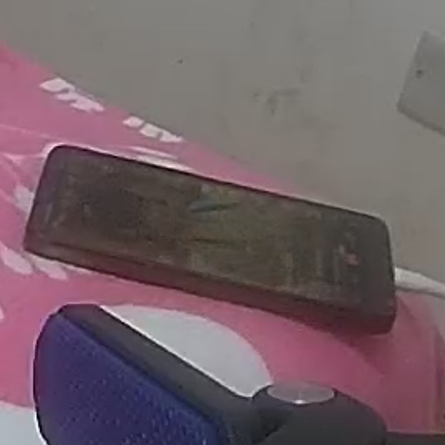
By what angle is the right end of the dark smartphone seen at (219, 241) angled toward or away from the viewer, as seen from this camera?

away by 6°

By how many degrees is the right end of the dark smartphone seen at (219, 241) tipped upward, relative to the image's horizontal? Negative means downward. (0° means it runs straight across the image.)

-13

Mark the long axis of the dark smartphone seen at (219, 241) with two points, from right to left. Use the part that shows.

(403, 283) and (34, 197)

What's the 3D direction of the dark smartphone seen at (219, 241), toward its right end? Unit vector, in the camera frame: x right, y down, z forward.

[0.97, 0.23, 0.10]

